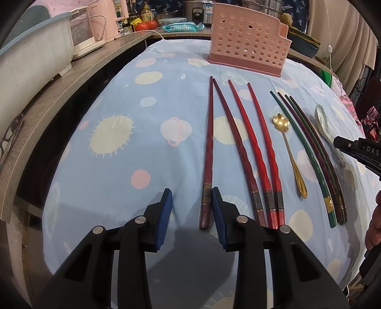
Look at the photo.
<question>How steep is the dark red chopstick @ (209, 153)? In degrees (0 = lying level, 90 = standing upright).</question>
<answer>1°</answer>
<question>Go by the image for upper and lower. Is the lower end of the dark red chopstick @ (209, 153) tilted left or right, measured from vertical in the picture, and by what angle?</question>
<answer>3° left</answer>
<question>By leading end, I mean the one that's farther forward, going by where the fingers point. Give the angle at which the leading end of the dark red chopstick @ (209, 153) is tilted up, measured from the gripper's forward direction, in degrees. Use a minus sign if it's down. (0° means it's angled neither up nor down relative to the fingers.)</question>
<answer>41</answer>
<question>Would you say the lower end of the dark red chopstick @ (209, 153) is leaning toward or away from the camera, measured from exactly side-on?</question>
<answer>toward</answer>
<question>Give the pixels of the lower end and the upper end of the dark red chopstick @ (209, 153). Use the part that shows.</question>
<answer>(203, 230) and (211, 76)</answer>
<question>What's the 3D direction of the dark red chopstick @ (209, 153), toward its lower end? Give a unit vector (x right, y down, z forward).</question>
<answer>[-0.11, 0.83, -0.54]</answer>
